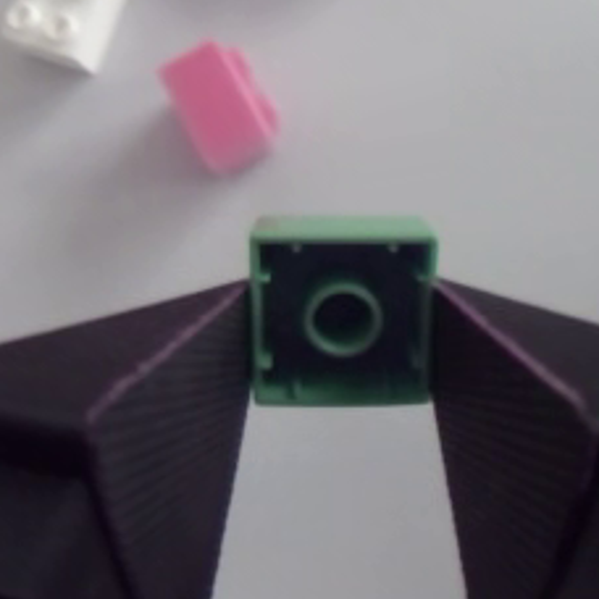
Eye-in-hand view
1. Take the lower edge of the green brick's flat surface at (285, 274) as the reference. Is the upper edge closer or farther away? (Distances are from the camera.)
Closer
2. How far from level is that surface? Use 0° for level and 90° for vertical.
11 deg
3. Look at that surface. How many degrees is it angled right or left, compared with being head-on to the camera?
5 deg left
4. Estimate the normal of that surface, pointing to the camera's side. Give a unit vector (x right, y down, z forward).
x=-0.06, y=0.28, z=-0.96
